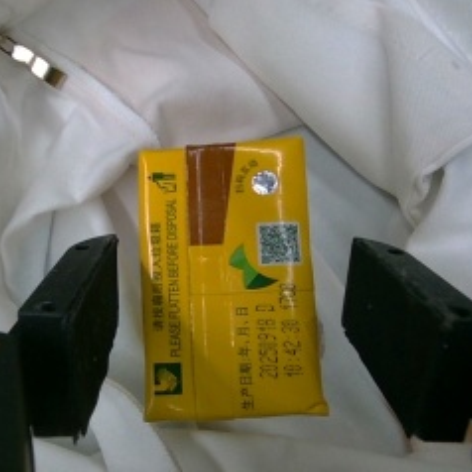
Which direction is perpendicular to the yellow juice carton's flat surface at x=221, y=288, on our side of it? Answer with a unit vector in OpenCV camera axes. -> (0.04, -0.16, -0.99)
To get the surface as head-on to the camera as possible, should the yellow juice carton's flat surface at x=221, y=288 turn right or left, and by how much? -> 0°.
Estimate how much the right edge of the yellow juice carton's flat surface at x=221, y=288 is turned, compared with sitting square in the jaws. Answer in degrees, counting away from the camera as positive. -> -4
